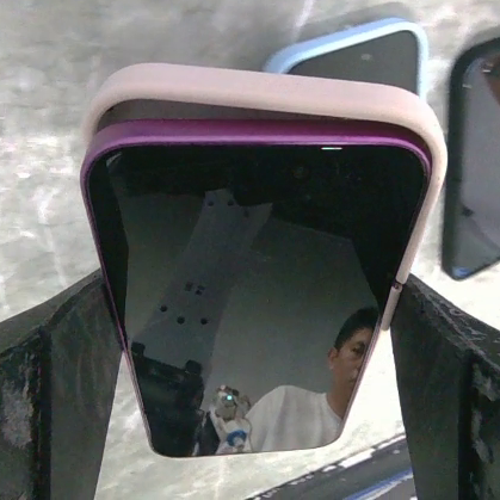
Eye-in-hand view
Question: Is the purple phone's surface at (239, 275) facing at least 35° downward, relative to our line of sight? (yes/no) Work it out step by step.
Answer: Normal (right, down, forward): x=0.04, y=0.69, z=-0.72
Result: yes

